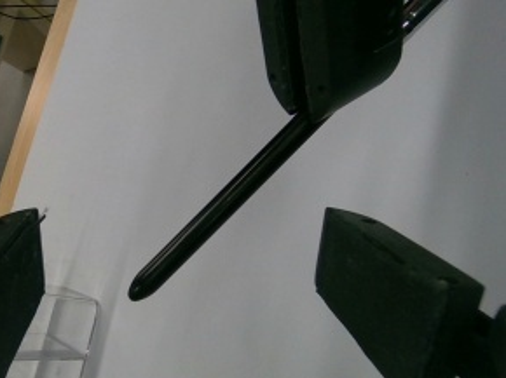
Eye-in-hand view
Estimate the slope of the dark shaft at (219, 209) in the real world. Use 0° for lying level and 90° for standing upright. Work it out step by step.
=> Ends: upper (315, 113); lower (131, 298)
Axis, lower to upper (right, down, forward): (0.68, -0.71, 0.20)
Up: (-0.45, -0.31, -0.84)
Result: 15°.
